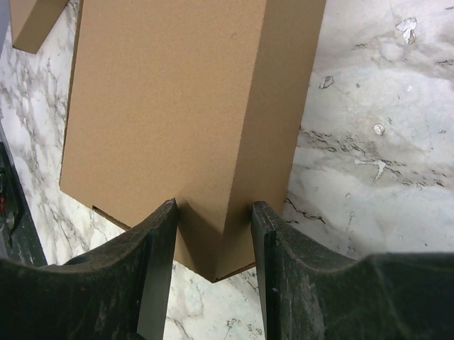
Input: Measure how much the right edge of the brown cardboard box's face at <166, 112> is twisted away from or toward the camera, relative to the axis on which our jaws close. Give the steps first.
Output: Normal (right, down, forward): (-0.61, -0.02, -0.80)
Line between the fingertips: (1.00, -0.01, 0.01)
Result: 38° toward the camera
